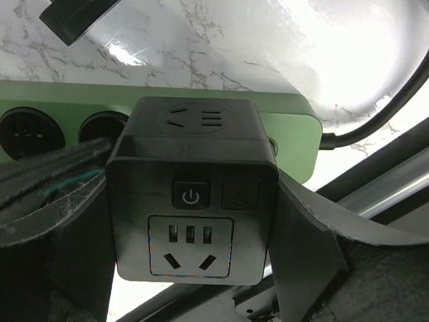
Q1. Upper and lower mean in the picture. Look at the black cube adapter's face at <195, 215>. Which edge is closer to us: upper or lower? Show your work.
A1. Normal (right, down, forward): [0.04, 0.51, -0.86]
Result: Upper

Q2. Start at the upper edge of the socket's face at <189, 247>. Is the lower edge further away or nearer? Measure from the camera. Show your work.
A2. Normal (right, down, forward): [0.04, 0.53, -0.85]
Result: Further away

